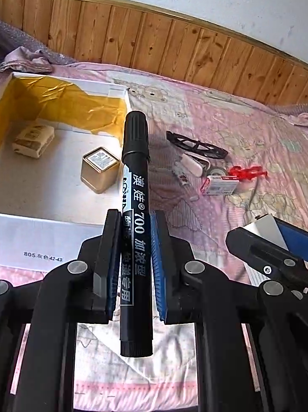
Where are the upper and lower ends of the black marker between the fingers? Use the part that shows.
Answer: (134, 111) and (138, 357)
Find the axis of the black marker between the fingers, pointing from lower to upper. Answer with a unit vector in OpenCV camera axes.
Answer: (-0.05, -0.89, 0.45)
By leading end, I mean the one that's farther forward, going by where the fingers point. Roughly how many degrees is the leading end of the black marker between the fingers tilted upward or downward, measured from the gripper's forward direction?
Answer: 35 degrees up.
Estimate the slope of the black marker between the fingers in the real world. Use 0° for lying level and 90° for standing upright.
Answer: 11 degrees.
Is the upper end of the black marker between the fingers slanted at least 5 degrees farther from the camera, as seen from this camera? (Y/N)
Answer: Y
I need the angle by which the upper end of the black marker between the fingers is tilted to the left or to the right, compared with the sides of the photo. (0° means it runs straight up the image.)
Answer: 1 degree left.
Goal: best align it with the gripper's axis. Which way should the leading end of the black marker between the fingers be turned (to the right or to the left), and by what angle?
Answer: 0 degrees.
